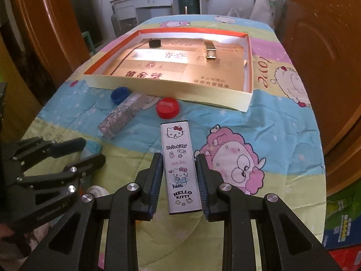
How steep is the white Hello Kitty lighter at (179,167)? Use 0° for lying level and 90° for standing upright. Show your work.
Ends: upper (173,122); lower (185,212)
Axis, lower to upper (right, down, forward): (-0.13, -0.88, 0.46)
Up: (-0.09, -0.55, -0.83)
Result: 6°
